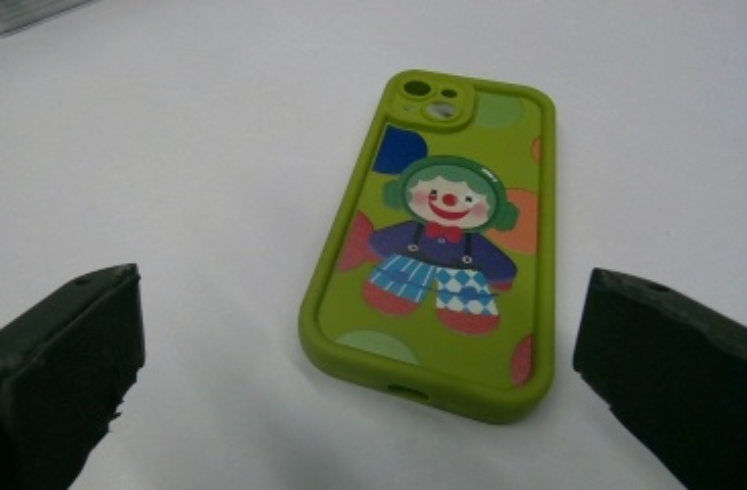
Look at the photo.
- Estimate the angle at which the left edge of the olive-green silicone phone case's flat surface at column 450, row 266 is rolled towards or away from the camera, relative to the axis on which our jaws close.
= 4 degrees away
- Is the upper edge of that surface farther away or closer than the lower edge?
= Farther away
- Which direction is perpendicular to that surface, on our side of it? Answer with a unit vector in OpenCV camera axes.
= (0.05, -0.60, -0.80)
